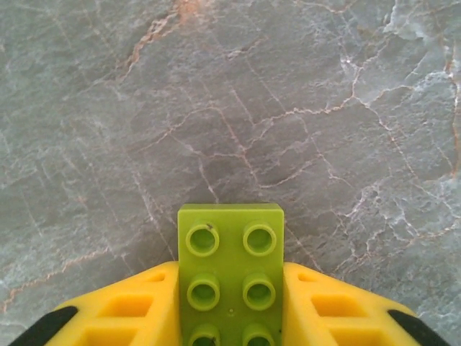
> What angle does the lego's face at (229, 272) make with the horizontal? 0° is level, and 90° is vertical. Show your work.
Normal (right, down, forward): [0.00, 0.05, -1.00]
Up: [0.03, 0.08, -1.00]
Result: 2°.
